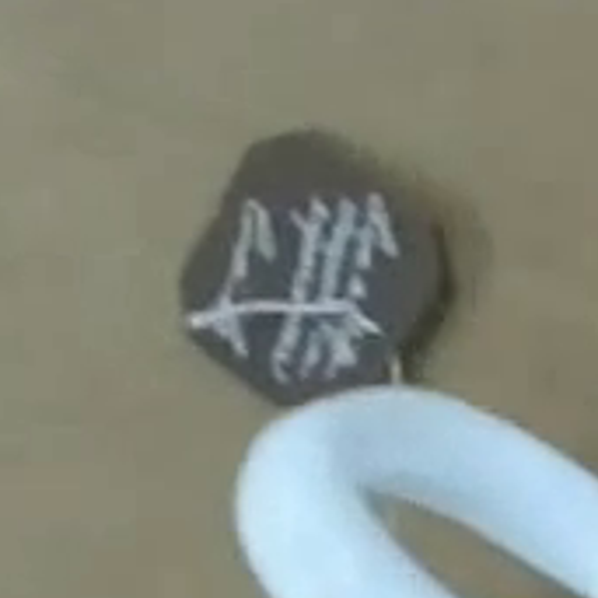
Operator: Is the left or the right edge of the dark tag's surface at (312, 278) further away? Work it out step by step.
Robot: Normal (right, down, forward): (-0.49, 0.03, -0.87)
Result: left
